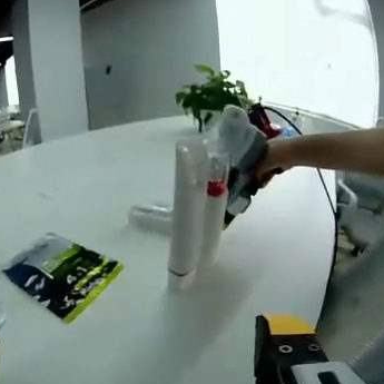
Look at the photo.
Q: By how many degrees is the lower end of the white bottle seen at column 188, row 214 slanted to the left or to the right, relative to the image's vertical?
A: Left by 6 deg
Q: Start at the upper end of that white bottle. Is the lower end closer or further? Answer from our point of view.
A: Further
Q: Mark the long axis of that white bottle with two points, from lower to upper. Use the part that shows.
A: column 178, row 290 and column 193, row 136
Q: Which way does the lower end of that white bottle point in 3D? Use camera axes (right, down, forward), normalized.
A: (-0.08, 0.92, 0.38)
